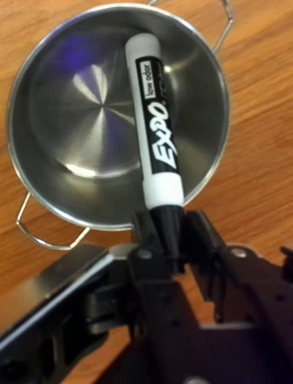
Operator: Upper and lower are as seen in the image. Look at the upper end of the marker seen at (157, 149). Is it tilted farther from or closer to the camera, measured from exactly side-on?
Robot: farther
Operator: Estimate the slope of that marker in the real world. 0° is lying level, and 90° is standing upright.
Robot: 33 degrees
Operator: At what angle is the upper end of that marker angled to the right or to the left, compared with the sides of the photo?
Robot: 7 degrees left
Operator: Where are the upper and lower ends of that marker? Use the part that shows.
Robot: (142, 33) and (171, 259)
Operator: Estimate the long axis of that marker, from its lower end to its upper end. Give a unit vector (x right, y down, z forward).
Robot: (-0.11, -0.96, 0.24)
